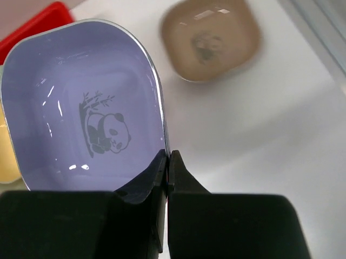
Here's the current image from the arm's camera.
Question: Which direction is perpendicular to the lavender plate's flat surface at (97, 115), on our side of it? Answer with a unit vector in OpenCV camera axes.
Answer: [-0.23, 0.21, -0.95]

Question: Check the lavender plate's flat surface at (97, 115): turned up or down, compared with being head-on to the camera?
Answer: Down

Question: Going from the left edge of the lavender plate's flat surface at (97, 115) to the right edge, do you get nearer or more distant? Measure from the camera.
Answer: Nearer

